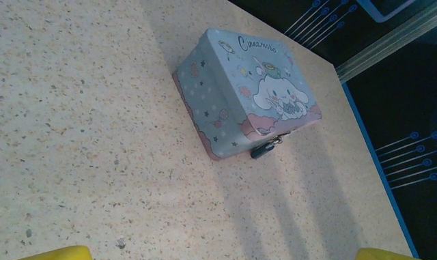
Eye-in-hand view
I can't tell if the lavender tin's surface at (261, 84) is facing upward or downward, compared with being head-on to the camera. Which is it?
Up

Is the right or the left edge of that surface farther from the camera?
The right edge

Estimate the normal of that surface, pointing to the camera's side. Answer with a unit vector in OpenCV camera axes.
(0.62, -0.45, -0.64)

